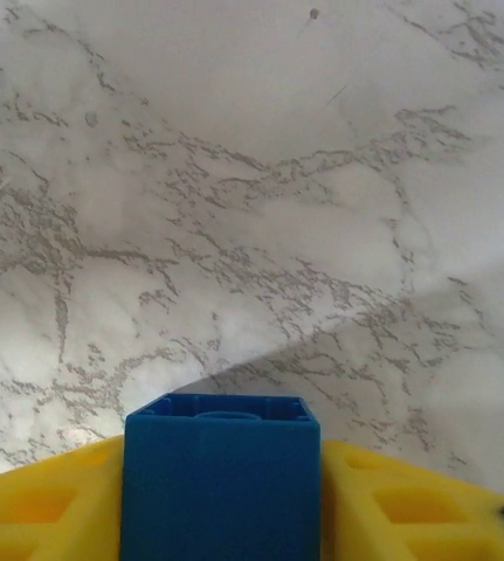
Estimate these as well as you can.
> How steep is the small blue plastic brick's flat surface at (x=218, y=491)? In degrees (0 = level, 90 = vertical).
3°
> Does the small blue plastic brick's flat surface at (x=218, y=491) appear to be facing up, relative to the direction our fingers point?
yes
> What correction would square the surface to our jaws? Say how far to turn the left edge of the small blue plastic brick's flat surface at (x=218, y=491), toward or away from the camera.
turn it 2° toward the camera
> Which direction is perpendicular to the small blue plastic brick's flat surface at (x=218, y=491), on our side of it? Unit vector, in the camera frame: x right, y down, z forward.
(0.02, -0.12, -0.99)
